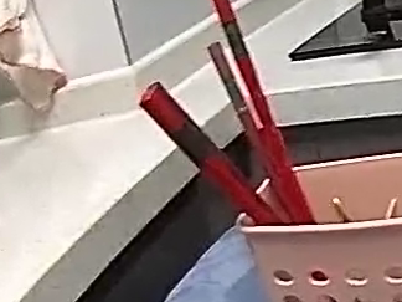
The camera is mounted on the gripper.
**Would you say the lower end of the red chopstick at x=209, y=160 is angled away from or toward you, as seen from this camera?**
Away.

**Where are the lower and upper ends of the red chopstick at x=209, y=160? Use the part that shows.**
x=275, y=232 and x=146, y=88

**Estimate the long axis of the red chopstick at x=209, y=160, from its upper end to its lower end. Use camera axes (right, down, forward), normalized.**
x=0.62, y=0.65, z=0.44

